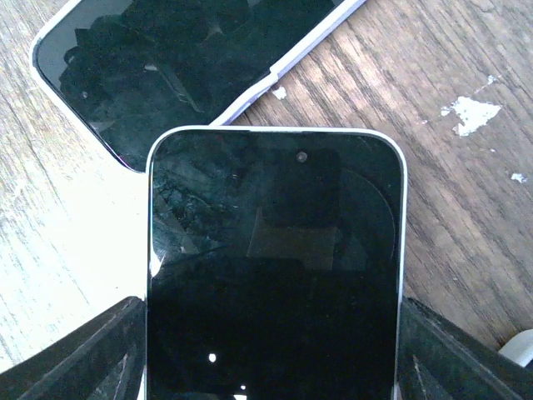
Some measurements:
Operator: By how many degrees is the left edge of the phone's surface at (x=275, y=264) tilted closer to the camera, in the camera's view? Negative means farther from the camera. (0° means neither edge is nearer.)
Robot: -2
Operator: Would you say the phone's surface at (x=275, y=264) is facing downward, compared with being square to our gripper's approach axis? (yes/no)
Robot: No.
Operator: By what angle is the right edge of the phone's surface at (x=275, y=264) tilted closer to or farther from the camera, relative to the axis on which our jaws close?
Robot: 3 degrees closer.
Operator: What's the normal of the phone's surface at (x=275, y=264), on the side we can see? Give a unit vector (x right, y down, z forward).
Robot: (-0.06, -0.02, -1.00)
